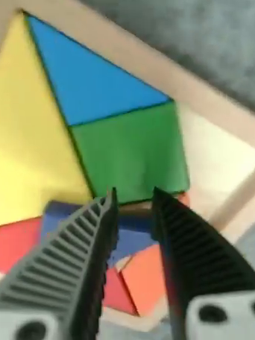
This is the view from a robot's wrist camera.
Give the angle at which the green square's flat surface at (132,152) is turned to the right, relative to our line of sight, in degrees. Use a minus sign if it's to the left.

-4

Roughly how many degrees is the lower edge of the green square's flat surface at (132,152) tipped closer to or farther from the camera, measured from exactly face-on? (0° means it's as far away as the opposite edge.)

29 degrees farther

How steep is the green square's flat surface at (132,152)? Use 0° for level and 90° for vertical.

2 degrees

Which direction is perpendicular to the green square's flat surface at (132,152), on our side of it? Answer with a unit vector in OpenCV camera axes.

x=-0.08, y=0.54, z=-0.84

